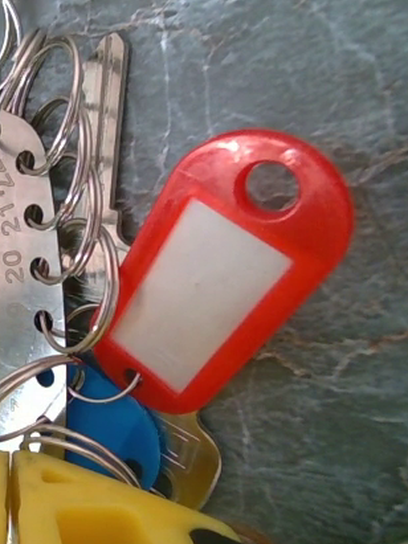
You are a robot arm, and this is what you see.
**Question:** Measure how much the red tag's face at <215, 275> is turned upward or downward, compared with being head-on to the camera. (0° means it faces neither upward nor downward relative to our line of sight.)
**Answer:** 12 degrees downward

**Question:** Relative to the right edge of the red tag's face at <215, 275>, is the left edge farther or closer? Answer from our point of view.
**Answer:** farther

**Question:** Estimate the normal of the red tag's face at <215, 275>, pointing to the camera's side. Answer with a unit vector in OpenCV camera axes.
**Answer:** [-0.37, 0.18, -0.91]

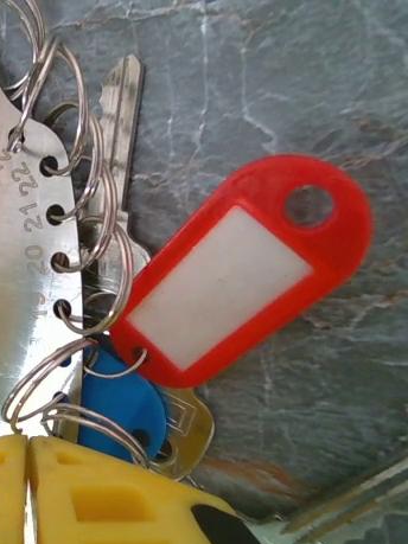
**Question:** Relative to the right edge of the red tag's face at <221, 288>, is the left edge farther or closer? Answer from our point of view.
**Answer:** farther

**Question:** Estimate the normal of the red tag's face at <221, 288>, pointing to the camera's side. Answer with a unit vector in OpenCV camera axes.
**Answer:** [-0.24, 0.18, -0.96]

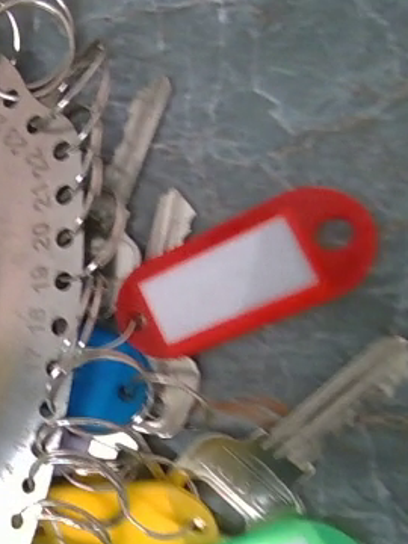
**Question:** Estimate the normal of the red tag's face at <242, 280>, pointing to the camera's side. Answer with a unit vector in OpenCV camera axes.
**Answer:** [-0.11, -0.07, -0.99]

